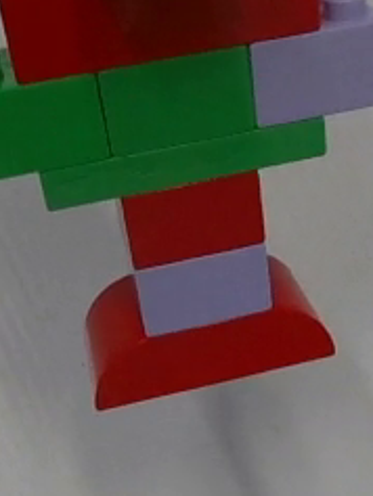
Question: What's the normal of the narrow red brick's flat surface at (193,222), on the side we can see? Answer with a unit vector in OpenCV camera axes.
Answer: (0.19, 0.46, -0.87)

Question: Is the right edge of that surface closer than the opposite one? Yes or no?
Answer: no

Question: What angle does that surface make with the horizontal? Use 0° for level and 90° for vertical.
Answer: 42 degrees

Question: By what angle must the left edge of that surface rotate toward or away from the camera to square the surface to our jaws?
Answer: turn it 13 degrees away from the camera

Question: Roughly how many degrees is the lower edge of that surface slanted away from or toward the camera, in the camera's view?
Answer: 27 degrees away from the camera

